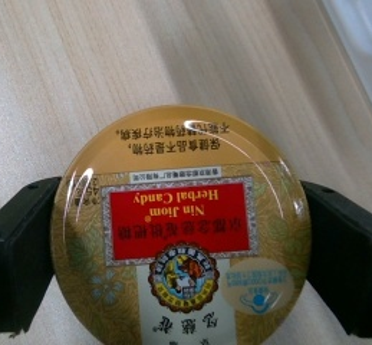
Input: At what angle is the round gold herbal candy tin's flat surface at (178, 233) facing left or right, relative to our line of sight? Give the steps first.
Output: Normal (right, down, forward): (0.14, -0.07, -0.99)
Result: 7 deg right
